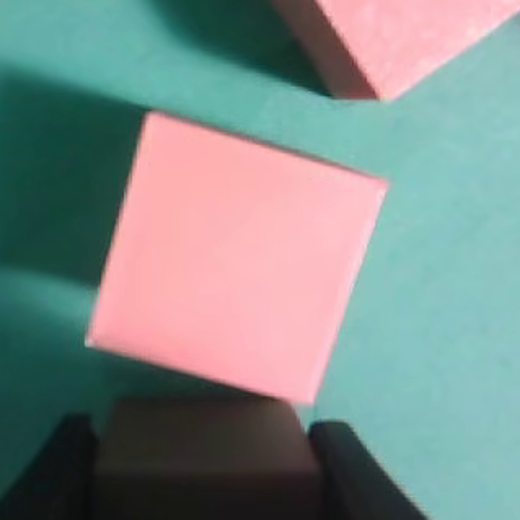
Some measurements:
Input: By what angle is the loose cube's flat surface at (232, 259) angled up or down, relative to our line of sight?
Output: 11 deg down
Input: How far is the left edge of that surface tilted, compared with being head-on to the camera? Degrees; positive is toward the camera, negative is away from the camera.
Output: 4
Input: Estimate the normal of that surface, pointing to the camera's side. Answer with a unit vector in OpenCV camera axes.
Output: (0.10, 0.19, -0.98)
